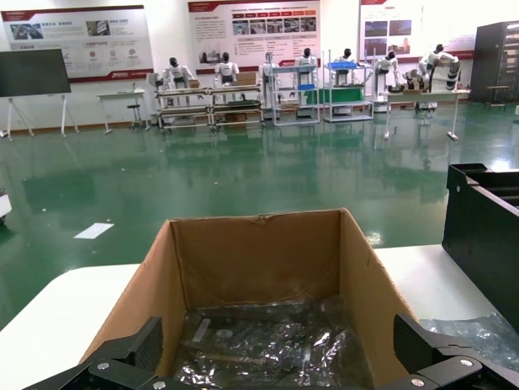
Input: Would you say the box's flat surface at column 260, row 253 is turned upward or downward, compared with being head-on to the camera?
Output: Down.
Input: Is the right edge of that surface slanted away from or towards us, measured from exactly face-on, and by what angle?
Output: Towards by 1 deg.
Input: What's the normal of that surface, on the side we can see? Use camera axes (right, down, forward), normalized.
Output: (-0.02, 0.33, -0.94)
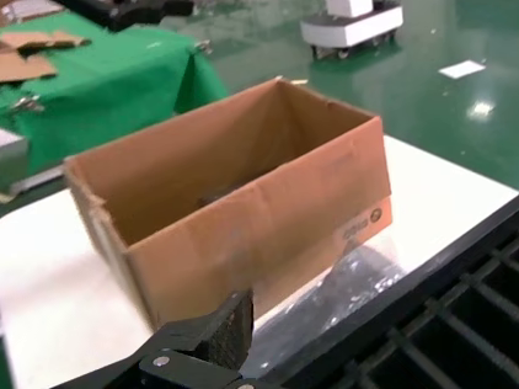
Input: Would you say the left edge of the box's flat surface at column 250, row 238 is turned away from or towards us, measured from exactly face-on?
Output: Towards.
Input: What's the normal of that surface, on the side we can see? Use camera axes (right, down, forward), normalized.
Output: (0.49, 0.38, -0.78)
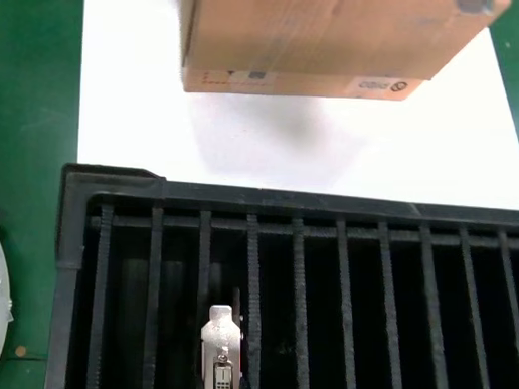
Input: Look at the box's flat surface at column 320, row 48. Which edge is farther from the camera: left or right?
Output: Right.
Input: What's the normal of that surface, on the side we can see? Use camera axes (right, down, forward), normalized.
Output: (0.09, 0.94, -0.33)
